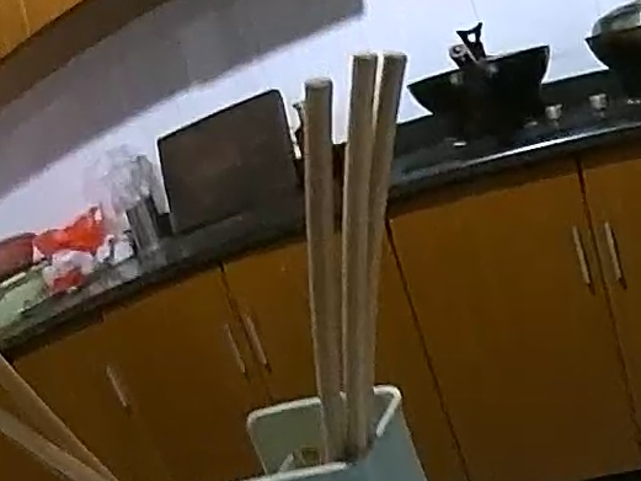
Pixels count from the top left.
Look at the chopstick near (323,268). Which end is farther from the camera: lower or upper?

Lower

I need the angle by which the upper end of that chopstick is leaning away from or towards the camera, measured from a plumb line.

Towards by 16°

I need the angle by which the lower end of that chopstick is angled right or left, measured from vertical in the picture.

Right by 2°

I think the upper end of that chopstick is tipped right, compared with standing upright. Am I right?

Yes

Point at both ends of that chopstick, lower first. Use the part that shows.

(337,458) and (321,78)

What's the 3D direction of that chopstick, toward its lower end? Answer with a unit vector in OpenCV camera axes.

(0.06, 0.93, 0.37)

